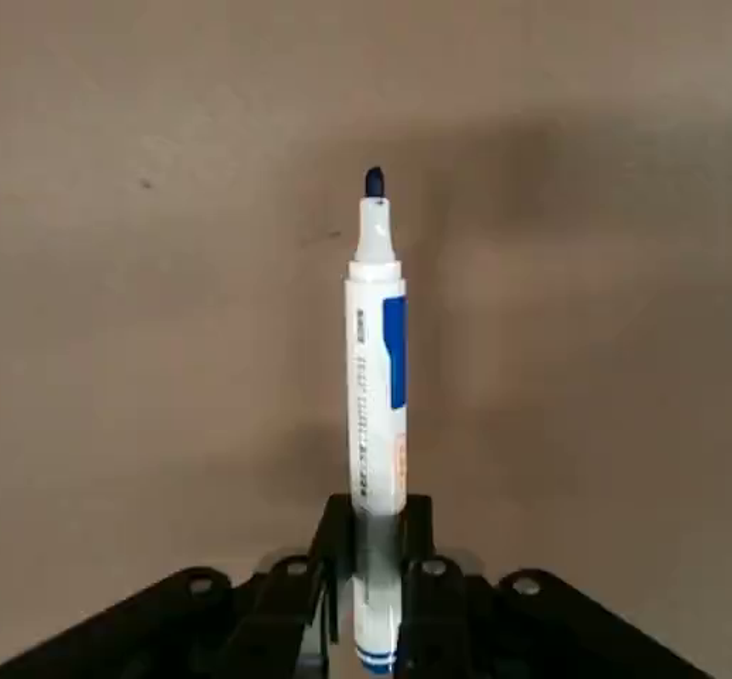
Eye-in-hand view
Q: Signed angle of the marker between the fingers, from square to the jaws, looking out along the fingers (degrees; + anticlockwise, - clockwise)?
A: 0
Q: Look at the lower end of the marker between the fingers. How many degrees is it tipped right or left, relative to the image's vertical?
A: 1° right
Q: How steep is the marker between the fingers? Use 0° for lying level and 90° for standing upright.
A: 6°
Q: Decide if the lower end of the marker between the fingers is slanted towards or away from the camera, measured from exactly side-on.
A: away
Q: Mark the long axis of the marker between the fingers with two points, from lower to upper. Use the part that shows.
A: [379, 673] and [372, 167]
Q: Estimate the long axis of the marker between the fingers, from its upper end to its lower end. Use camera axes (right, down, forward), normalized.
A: (0.02, 0.99, 0.16)
